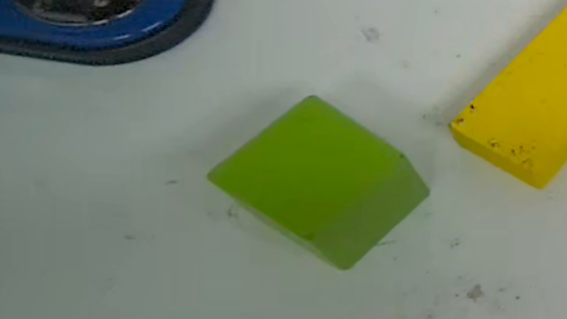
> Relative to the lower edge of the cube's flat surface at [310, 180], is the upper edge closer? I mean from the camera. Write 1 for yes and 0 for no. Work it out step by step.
Normal (right, down, forward): x=-0.29, y=-0.37, z=-0.88
Result: 0
